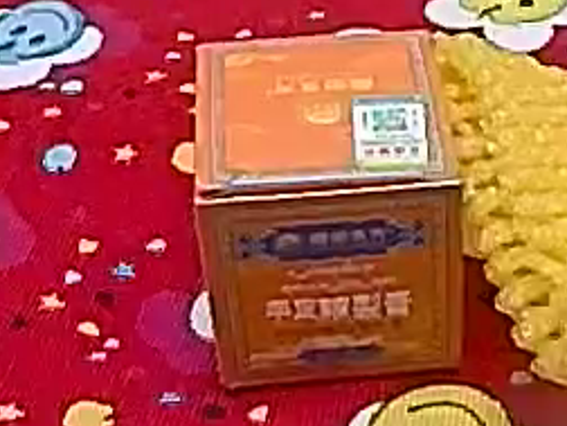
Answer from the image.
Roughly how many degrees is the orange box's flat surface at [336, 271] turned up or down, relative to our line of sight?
44 degrees down
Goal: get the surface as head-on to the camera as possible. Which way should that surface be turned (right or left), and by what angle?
turn it 4 degrees left
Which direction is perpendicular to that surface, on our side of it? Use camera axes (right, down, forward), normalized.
(0.02, 0.66, -0.75)
